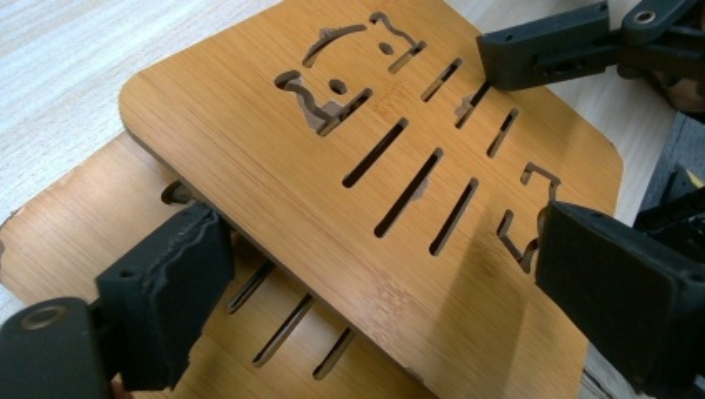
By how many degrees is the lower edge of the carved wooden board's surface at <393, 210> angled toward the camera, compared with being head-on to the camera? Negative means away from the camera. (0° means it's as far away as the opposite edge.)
26
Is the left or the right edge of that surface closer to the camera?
the left edge
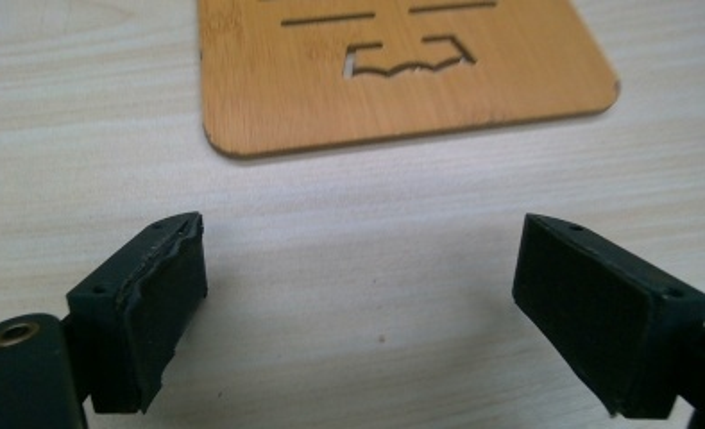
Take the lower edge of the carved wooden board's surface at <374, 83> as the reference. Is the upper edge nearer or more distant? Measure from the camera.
more distant
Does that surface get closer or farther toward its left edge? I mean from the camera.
closer
